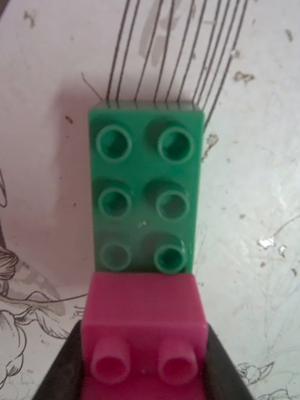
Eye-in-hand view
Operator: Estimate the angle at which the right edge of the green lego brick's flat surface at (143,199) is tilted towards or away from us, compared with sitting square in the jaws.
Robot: 1 deg towards
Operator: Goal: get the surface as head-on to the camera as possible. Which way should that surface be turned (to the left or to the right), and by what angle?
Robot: turn it 1 deg right
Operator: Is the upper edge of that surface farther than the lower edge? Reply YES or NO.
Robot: NO
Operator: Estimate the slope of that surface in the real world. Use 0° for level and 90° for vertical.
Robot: 4 deg
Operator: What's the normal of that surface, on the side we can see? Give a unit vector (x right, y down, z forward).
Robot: (0.00, 0.35, -0.94)
